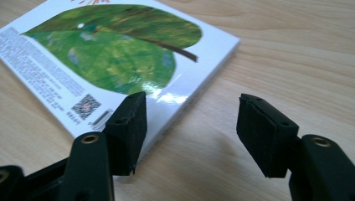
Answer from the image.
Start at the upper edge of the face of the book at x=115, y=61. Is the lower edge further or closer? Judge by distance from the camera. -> closer
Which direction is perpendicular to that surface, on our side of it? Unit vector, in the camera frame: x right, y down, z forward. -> (-0.06, -0.46, -0.88)
